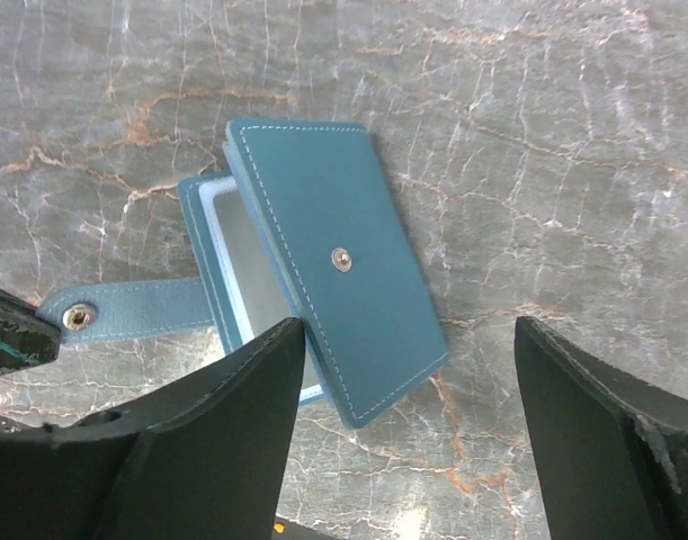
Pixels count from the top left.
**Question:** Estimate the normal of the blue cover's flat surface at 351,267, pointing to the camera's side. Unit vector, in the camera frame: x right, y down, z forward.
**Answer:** [0.71, -0.30, -0.64]

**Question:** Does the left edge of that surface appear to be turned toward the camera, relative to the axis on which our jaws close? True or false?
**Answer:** true

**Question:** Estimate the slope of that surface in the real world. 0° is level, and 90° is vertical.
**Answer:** 56°

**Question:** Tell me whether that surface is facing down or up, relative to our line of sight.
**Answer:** up

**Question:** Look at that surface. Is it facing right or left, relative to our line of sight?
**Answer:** right

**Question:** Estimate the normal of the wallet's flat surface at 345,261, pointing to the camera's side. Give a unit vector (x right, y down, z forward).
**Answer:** [0.71, -0.30, -0.64]

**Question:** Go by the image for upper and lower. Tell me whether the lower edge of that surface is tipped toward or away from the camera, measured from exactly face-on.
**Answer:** toward

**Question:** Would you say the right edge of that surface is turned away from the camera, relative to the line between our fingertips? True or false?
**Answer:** true

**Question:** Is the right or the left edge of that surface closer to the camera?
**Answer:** left

